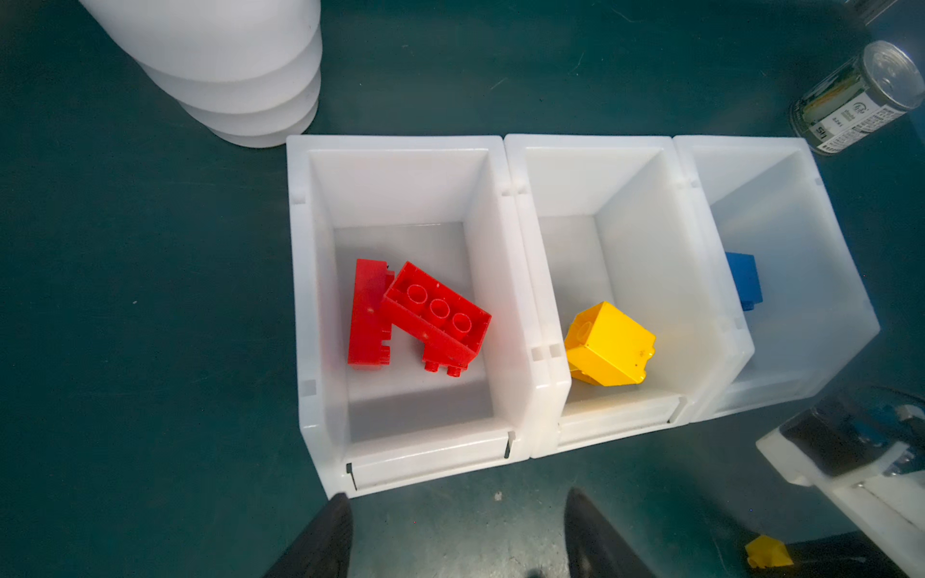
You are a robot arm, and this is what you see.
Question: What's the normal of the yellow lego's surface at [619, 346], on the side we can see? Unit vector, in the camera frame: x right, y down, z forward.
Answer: [0.19, -0.29, -0.94]

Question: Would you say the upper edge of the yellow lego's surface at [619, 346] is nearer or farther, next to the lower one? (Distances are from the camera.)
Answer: Farther

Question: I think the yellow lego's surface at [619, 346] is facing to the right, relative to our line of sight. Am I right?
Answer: Yes

